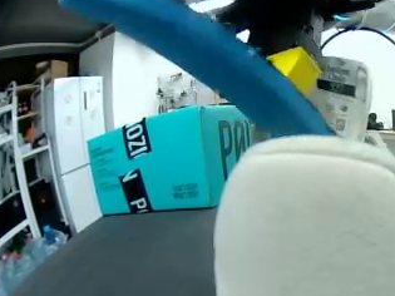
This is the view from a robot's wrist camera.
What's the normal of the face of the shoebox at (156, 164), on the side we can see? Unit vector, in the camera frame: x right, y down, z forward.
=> (-0.48, 0.16, -0.86)
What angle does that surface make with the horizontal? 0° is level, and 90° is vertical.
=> 89 deg
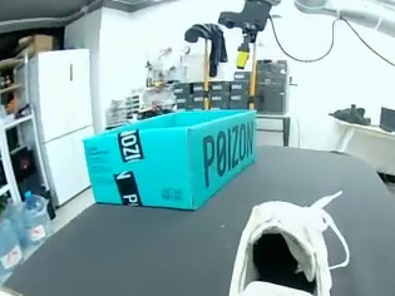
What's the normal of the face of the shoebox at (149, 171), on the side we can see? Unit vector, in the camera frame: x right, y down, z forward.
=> (-0.44, 0.22, -0.87)
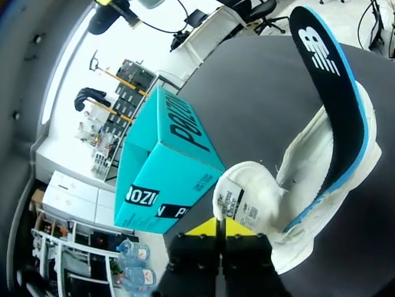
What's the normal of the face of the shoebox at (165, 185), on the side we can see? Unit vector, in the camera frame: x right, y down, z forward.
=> (0.26, 0.56, -0.79)
